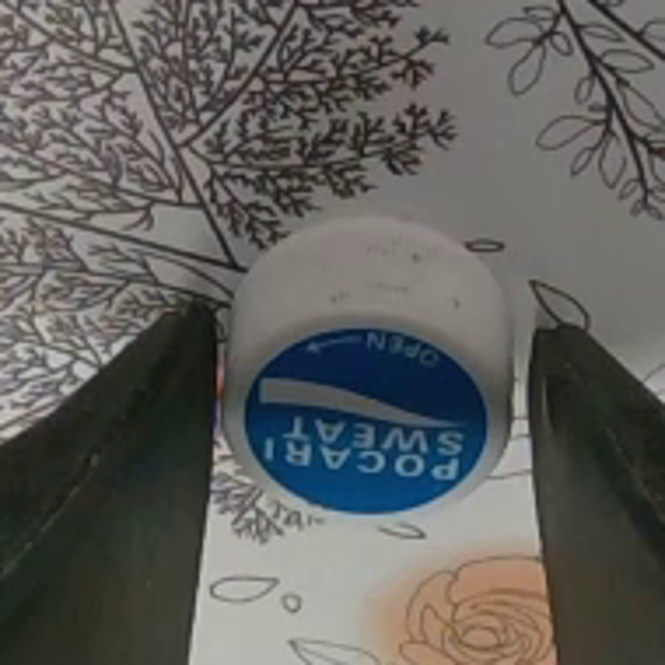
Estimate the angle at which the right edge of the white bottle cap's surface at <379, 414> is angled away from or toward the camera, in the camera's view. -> Toward the camera by 1 deg.
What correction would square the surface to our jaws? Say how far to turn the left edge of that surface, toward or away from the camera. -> 0 deg.
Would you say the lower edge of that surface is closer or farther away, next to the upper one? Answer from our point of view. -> Farther away.
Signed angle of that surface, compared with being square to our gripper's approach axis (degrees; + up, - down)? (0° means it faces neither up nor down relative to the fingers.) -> 23
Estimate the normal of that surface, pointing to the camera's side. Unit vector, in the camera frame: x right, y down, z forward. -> [-0.04, 0.55, -0.84]
